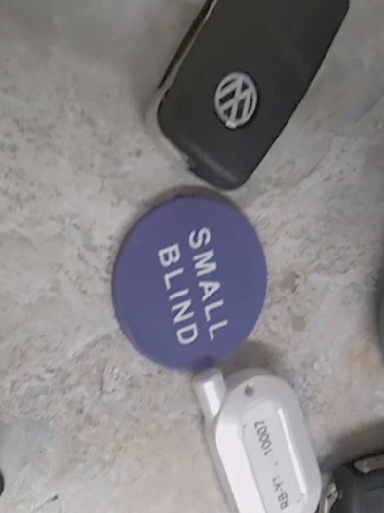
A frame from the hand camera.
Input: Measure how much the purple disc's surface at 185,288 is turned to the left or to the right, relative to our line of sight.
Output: 22 degrees right.
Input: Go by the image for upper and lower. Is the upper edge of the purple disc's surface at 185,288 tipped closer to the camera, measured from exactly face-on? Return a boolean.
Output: True
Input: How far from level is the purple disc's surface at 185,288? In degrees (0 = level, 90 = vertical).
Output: 0 degrees.
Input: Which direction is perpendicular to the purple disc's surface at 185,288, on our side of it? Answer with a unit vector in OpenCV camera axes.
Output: x=0.38, y=0.16, z=-0.91
